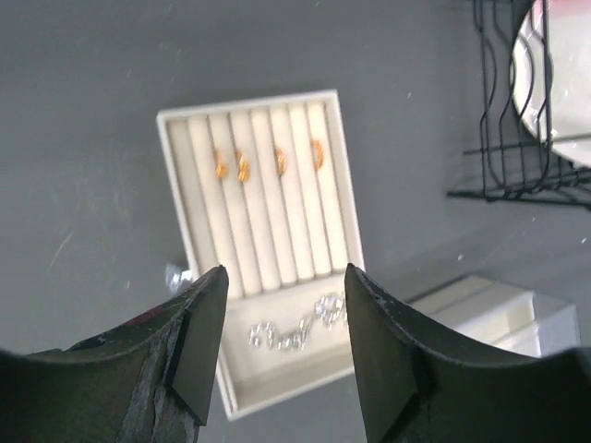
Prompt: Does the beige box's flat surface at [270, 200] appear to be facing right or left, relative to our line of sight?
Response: Right.

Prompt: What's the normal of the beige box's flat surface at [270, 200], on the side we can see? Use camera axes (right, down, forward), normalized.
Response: [0.33, 0.09, -0.94]

